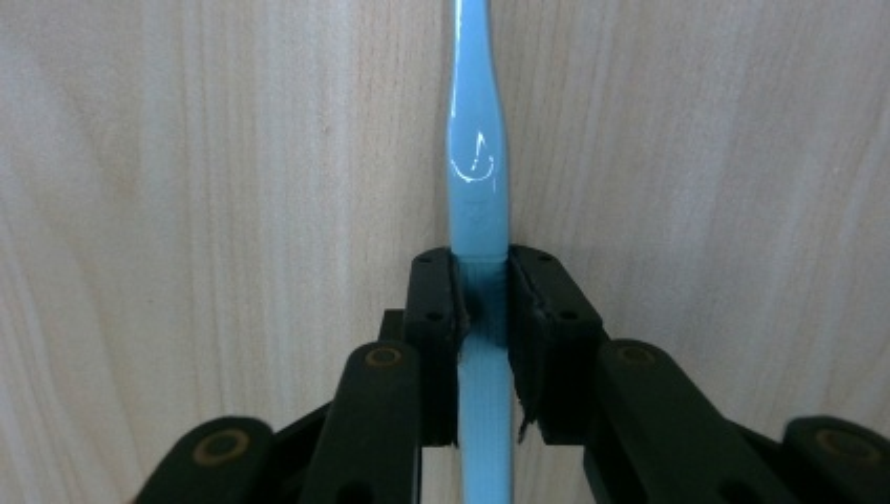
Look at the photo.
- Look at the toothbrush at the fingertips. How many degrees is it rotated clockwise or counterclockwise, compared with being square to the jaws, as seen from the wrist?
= 4° counterclockwise.
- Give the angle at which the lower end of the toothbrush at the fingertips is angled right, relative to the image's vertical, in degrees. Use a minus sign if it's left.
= 3
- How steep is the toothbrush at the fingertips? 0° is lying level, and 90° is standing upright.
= 3°.
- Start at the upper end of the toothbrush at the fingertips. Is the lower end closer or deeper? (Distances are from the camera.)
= Deeper.
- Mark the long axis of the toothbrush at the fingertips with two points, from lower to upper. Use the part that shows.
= (x=496, y=503) and (x=467, y=0)
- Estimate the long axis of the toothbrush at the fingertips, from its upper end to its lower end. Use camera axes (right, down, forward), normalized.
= (0.08, 0.96, 0.25)
